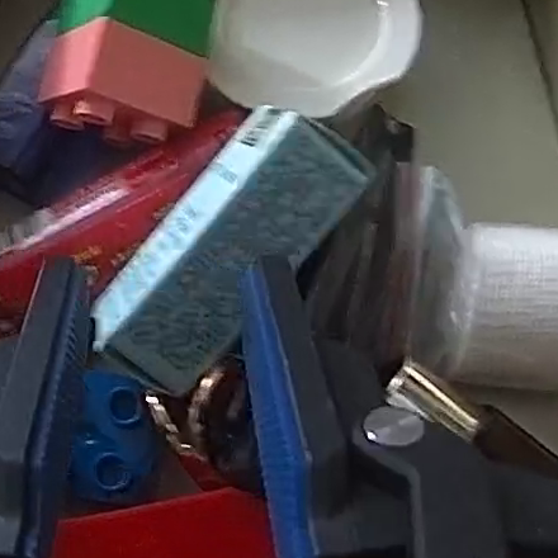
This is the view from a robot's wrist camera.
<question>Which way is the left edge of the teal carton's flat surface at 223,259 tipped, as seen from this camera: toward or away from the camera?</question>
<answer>Toward.</answer>
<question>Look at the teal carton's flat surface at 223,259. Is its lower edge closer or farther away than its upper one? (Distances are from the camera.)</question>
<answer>Farther away.</answer>
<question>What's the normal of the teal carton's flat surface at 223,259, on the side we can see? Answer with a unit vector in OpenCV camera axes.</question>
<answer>[0.31, 0.27, -0.91]</answer>
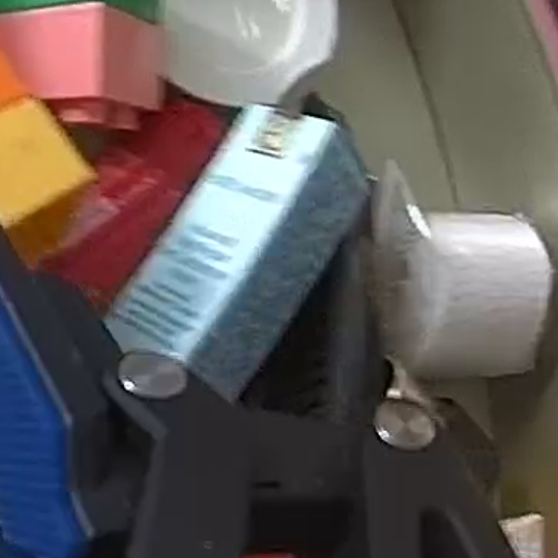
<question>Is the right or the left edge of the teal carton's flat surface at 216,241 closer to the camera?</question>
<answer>Right.</answer>
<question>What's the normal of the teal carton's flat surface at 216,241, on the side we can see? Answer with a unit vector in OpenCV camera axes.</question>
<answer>[-0.37, -0.48, -0.79]</answer>
